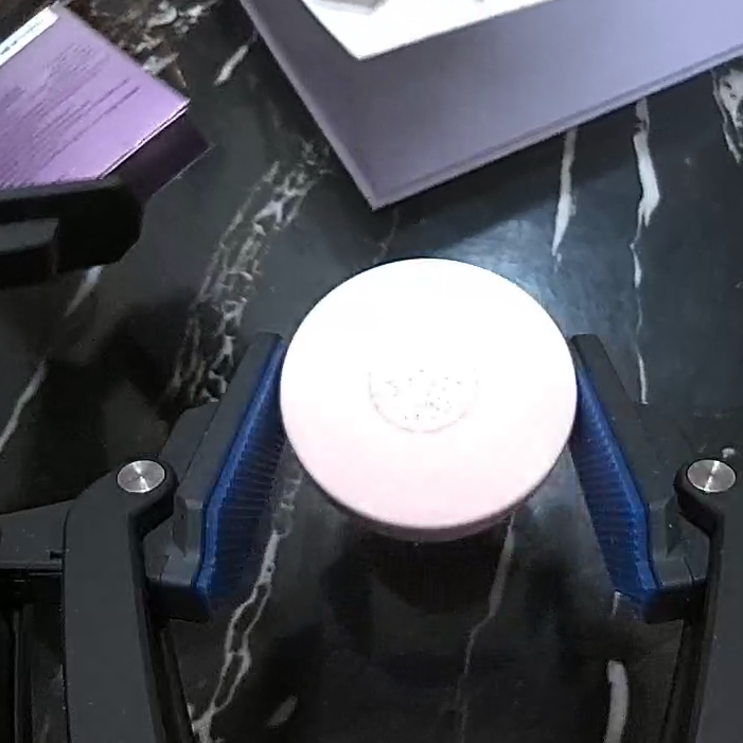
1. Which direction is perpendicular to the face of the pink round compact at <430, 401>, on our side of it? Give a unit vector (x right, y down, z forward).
x=-0.10, y=-0.38, z=-0.92
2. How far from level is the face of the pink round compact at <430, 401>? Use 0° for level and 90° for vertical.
6 deg
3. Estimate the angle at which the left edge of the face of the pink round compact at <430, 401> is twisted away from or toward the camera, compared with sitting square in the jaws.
away by 2 deg
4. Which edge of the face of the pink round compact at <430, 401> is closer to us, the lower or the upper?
lower
